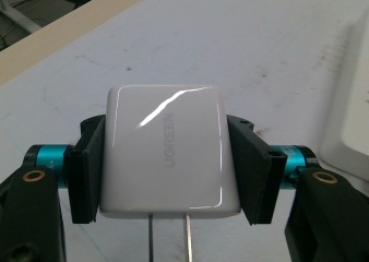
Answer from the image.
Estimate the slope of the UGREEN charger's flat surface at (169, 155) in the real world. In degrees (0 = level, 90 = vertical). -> 10°.
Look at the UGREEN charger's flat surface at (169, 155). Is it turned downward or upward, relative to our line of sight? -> Up.
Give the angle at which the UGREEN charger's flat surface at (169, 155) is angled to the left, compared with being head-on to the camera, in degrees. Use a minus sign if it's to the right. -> -2
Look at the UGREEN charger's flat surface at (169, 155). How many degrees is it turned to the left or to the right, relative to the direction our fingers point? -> 5° left.
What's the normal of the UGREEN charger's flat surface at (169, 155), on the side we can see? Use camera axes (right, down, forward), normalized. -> [0.09, -0.37, -0.92]
